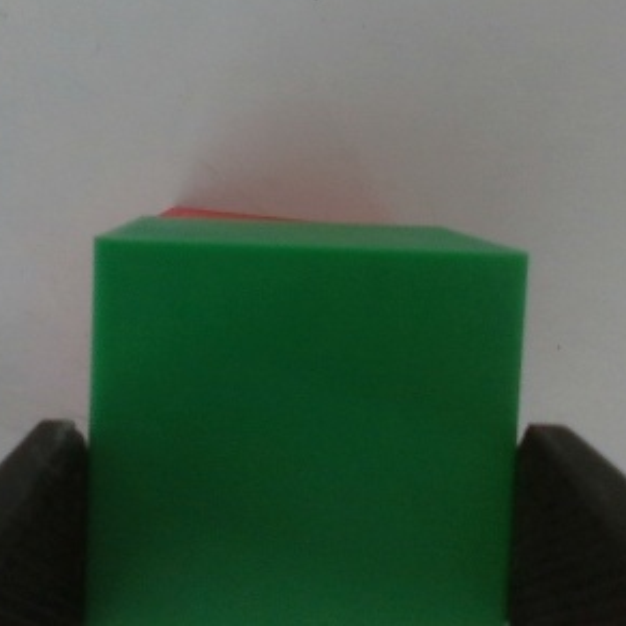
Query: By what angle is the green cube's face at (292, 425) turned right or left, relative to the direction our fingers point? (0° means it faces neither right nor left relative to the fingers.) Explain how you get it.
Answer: Normal (right, down, forward): (0.10, 0.10, -0.99)
Fingers: (-0.06, -0.42, 0.91)
Result: Right by 2 degrees.
